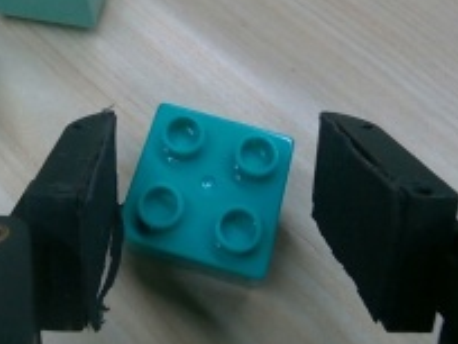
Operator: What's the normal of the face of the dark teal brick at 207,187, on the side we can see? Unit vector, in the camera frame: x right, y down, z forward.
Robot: x=0.07, y=-0.28, z=-0.96
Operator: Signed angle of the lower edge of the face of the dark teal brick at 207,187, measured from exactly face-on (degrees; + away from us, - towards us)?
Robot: -14
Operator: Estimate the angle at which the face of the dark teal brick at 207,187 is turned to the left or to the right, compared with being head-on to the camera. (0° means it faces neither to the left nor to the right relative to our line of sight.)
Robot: Right by 2 deg
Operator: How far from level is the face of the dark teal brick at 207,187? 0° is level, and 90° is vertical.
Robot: 2 deg
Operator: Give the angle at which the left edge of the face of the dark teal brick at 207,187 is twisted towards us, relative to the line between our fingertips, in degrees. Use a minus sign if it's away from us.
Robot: -2
